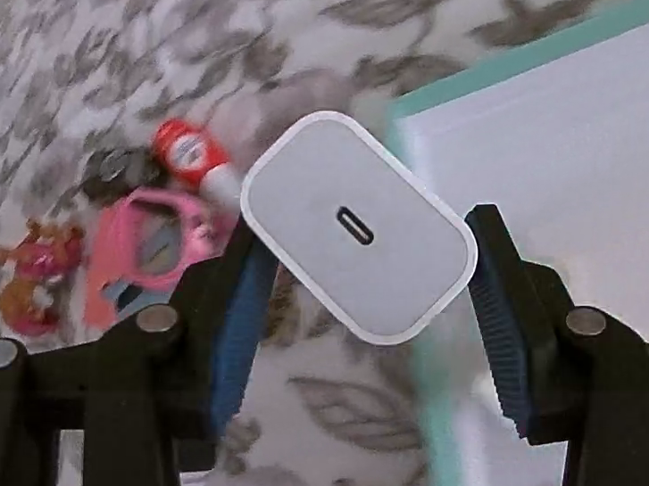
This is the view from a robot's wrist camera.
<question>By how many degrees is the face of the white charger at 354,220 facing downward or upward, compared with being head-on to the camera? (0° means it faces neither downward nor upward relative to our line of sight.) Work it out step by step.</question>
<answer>Normal (right, down, forward): [-0.19, 0.05, -0.98]
Result: 1 deg downward.</answer>
